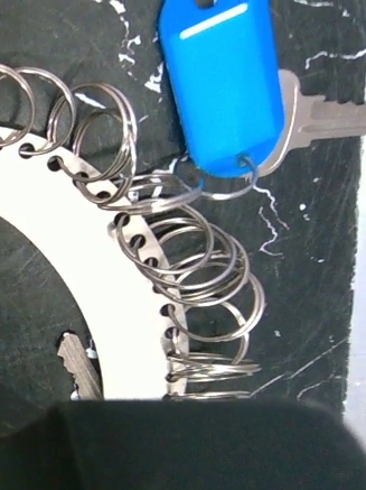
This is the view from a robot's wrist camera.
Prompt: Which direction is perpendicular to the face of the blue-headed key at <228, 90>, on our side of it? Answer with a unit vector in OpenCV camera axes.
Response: (0.28, 0.37, -0.89)

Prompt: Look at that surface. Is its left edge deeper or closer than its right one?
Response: closer

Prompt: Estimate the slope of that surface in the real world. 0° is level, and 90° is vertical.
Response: 10 degrees

